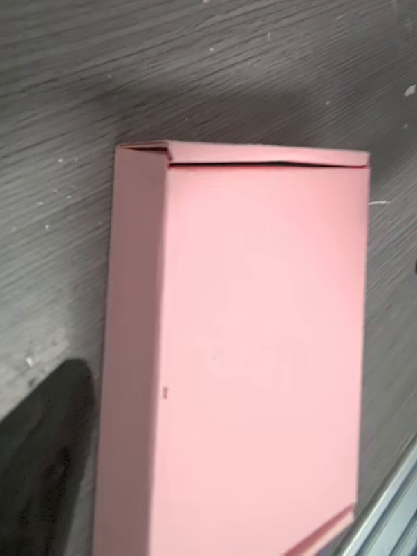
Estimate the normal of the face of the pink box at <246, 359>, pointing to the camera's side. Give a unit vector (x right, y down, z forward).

[0.56, 0.26, -0.79]

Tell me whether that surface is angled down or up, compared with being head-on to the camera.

Down.

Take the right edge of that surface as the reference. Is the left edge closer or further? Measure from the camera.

Closer.

